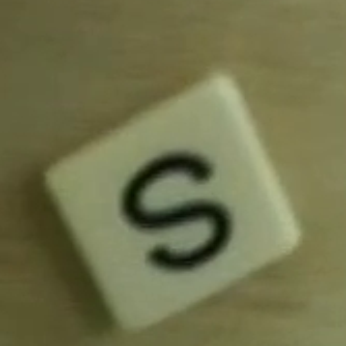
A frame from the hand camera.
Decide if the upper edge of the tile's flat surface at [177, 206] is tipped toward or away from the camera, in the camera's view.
toward the camera
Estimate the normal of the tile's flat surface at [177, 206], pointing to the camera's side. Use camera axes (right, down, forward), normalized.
[0.16, 0.23, -0.96]
